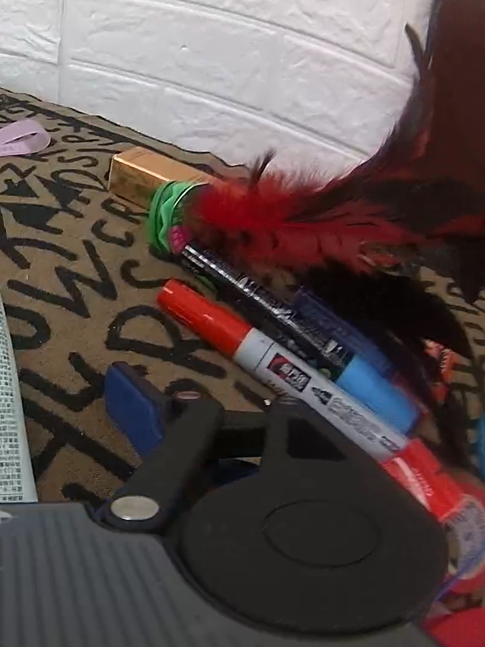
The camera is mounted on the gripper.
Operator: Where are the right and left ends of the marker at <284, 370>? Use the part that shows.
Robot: <401, 452> and <160, 290>
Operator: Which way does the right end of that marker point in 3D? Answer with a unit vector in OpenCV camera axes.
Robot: (0.84, 0.51, -0.15)
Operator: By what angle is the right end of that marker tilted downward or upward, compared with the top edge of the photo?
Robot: 34° down
